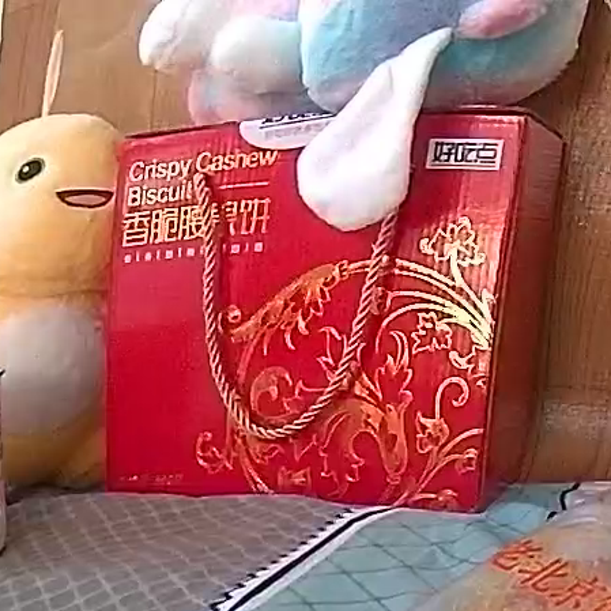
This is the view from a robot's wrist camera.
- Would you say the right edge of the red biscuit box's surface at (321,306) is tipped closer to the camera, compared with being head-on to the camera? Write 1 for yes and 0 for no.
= 1
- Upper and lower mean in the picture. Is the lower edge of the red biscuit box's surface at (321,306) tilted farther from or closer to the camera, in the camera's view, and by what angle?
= 2° farther from the camera
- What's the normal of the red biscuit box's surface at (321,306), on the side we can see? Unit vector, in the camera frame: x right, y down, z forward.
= x=-0.36, y=0.04, z=-0.93
